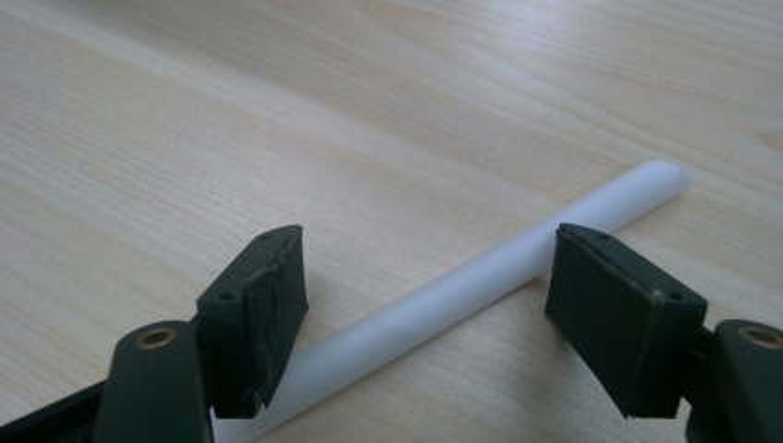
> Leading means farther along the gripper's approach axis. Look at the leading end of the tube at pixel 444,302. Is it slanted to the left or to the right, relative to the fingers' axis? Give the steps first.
Ends: right 679,165; left 214,435
Axis, left to right (right, down, forward): (0.87, -0.45, 0.22)
Fingers: (-0.01, -0.29, 0.96)
Result: Right.
